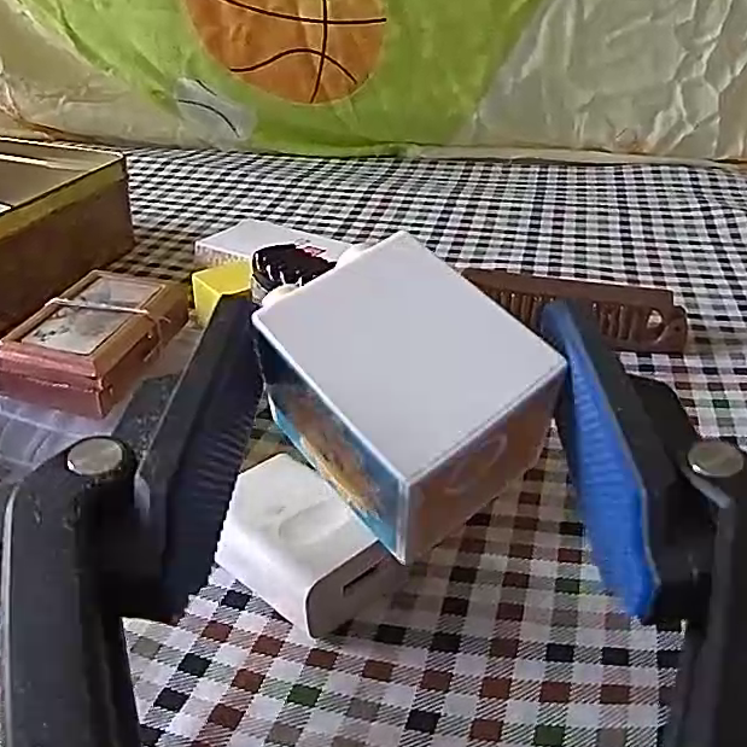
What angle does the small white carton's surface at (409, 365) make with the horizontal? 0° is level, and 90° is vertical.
27°

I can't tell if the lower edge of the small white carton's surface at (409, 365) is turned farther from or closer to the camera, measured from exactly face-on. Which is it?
Closer to the camera

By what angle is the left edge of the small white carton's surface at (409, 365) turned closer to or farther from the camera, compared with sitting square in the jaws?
1° closer to the camera

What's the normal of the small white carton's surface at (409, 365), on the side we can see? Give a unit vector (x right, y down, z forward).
x=0.00, y=-0.51, z=-0.86

